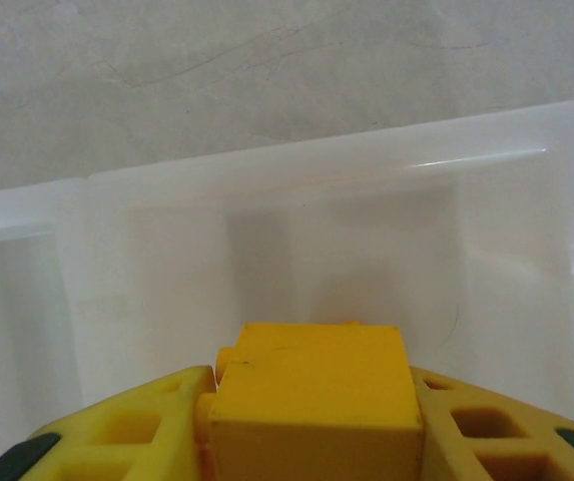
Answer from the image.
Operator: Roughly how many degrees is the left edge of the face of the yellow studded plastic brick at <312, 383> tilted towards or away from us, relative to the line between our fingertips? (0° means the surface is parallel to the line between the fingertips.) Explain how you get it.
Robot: Normal (right, down, forward): (-0.01, -0.93, -0.36)
Line between the fingertips: (1.00, -0.01, -0.04)
Result: 1 degree towards
